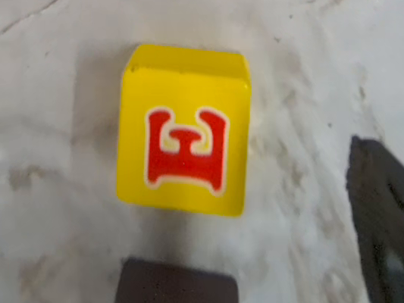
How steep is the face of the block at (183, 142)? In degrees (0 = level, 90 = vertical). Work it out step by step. Normal (right, down, forward): (-0.05, 0.43, -0.90)
Up: (-0.03, 0.44, -0.90)
Result: 1°
